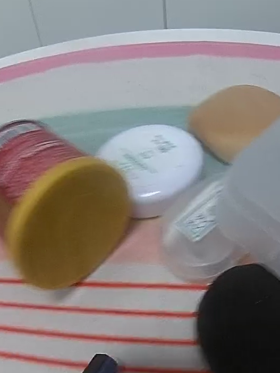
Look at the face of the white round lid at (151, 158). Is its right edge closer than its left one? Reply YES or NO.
YES
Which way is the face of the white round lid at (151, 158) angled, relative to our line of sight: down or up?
Up.
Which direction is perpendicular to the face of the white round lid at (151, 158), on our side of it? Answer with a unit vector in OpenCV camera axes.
x=-0.15, y=-0.65, z=-0.74
